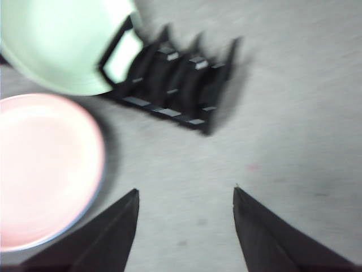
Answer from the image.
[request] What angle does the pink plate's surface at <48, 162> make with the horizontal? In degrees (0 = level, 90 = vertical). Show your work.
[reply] Normal (right, down, forward): x=-0.07, y=-0.39, z=-0.92
Up: x=-0.04, y=-0.39, z=-0.92
Result: 1 degree
